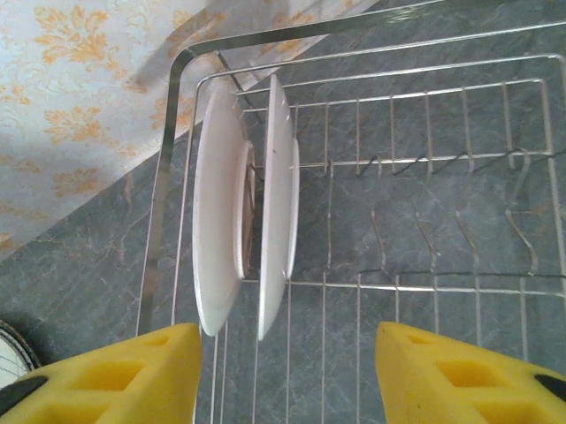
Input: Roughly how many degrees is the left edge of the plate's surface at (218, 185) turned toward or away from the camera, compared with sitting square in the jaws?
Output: 72 degrees toward
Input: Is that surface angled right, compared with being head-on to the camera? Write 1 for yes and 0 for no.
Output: 1
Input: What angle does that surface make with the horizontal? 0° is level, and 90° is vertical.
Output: 90 degrees
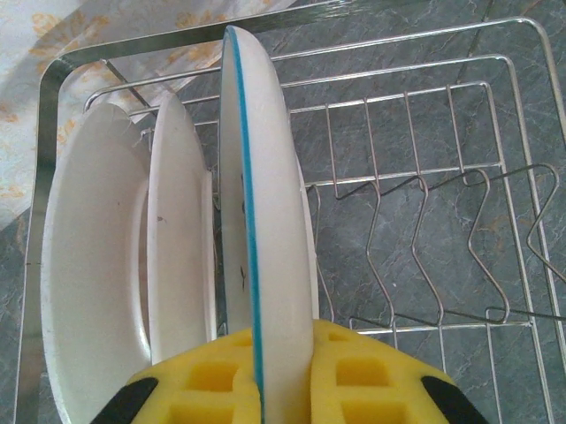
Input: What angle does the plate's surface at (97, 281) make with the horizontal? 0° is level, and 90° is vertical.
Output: 85 degrees
